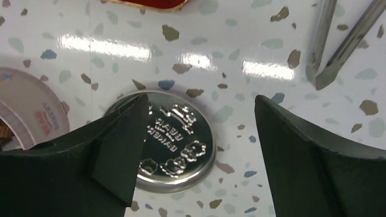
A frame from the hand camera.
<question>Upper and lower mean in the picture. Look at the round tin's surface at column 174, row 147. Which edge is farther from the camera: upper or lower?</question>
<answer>lower</answer>
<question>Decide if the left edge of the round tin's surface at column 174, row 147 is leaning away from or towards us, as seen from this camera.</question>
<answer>away</answer>
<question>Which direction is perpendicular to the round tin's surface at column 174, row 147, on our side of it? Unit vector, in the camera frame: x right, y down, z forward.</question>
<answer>x=-0.14, y=0.44, z=-0.89</answer>
